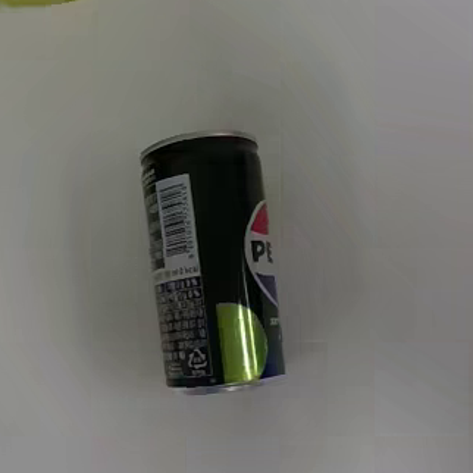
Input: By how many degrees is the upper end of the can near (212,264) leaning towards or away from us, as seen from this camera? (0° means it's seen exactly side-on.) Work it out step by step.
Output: Ends: upper (199,132); lower (224,391)
Axis, lower to upper (right, down, forward): [-0.11, -0.98, 0.15]
Result: Away from us by 6 degrees
